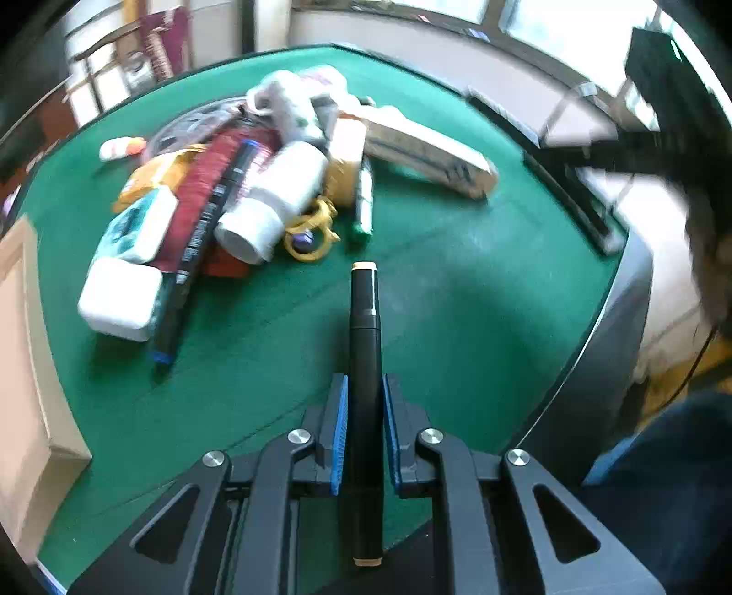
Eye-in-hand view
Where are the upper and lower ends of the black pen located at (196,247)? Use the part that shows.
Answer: (252,140) and (160,363)
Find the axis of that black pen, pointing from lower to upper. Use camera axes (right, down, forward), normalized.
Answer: x=0.20, y=-0.94, z=0.29
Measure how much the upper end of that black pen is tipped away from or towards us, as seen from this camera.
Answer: 19 degrees away
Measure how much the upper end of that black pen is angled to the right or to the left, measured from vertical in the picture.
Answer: 22 degrees right
